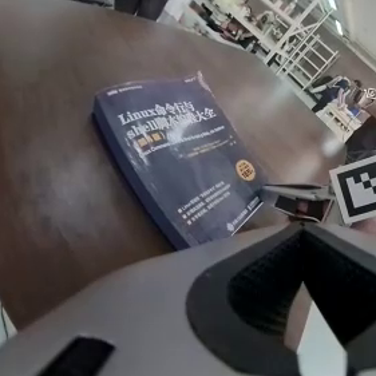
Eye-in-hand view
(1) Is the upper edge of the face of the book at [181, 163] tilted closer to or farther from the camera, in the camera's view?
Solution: farther from the camera
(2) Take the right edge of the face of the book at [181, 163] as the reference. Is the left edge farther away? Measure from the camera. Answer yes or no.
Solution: no
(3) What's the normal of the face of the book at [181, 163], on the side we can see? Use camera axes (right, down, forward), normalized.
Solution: [0.34, -0.38, -0.86]
